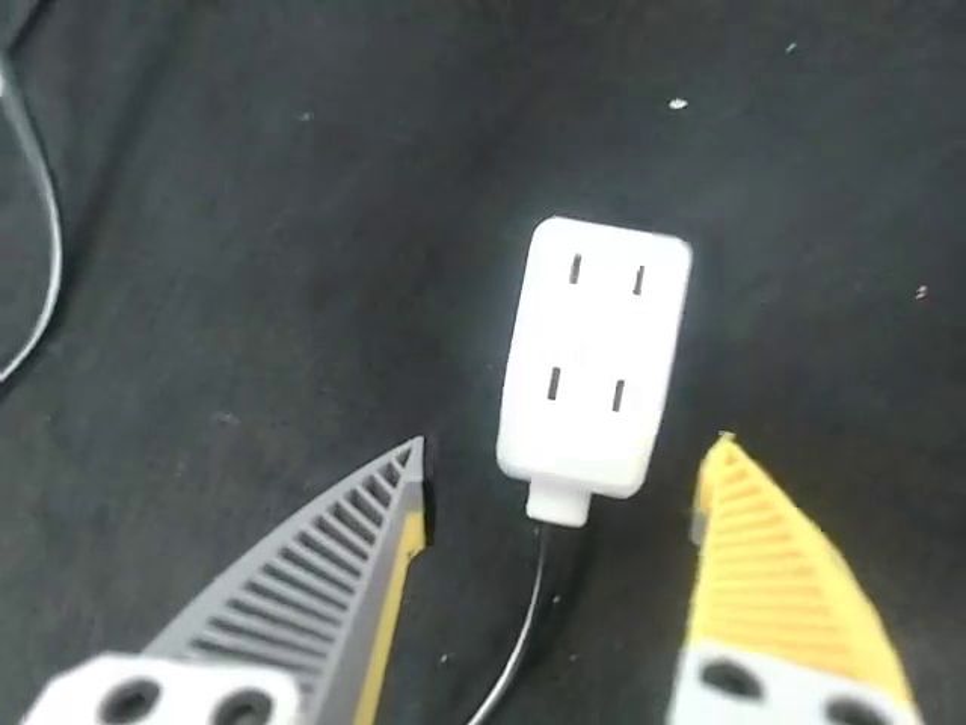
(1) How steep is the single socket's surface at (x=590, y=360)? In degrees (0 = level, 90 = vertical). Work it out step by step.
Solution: Normal (right, down, forward): (-0.13, -0.02, -0.99)
Up: (-0.10, -0.01, -0.99)
Result: 1 degree.
